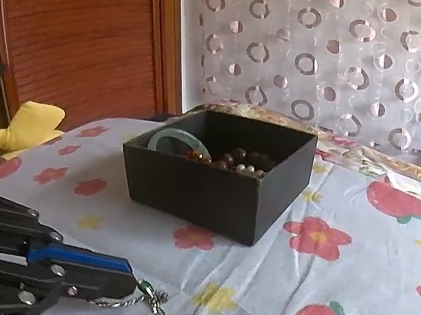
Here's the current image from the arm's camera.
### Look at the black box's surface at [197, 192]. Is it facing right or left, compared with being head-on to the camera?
Left.

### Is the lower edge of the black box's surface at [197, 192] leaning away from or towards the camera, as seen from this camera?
Away from the camera.

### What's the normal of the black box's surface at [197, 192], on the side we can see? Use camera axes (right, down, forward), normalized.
x=-0.55, y=0.33, z=-0.77

